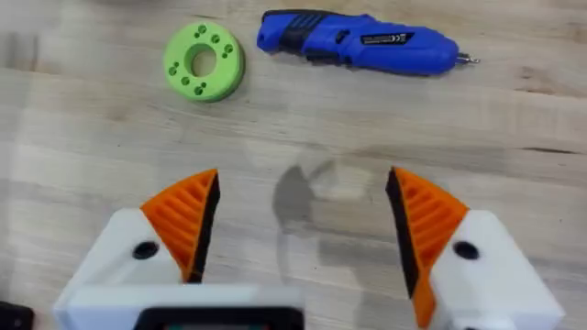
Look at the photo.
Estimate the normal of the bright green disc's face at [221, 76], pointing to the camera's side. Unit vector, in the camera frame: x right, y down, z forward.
x=-0.14, y=-0.01, z=-0.99
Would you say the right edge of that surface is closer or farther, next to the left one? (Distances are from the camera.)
closer
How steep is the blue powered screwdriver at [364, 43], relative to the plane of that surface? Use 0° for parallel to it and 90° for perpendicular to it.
2°
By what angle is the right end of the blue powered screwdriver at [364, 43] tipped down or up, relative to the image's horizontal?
down by 10°
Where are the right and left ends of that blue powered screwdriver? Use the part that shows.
[478, 62] and [258, 25]
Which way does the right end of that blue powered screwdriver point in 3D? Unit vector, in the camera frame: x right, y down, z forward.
x=0.96, y=0.22, z=-0.17
